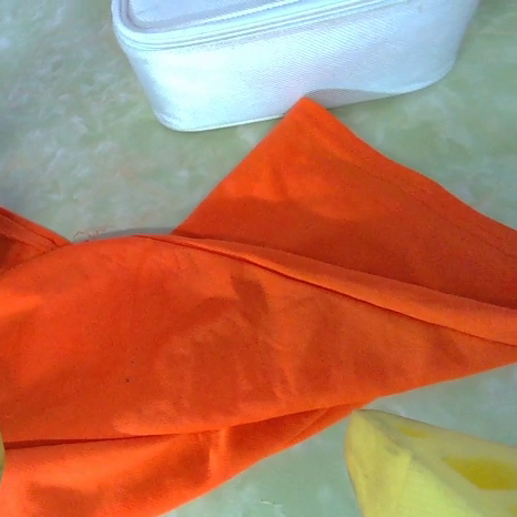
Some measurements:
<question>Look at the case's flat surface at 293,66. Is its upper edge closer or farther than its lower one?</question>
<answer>closer</answer>
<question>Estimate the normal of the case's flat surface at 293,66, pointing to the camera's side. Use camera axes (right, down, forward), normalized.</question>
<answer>(0.04, 0.93, -0.37)</answer>
